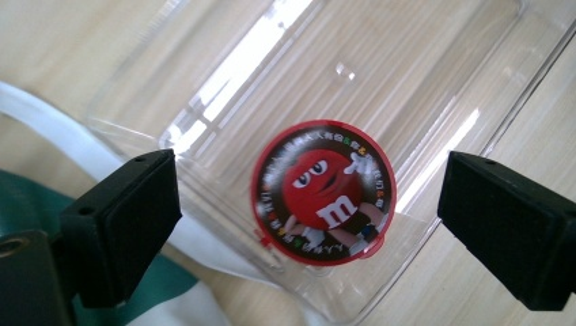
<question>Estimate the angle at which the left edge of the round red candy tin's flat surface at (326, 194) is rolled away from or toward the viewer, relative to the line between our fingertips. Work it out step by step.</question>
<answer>Normal (right, down, forward): x=-0.03, y=-0.07, z=-1.00
Line between the fingertips: x=1.00, y=0.00, z=0.00
Result: 2 degrees away.</answer>
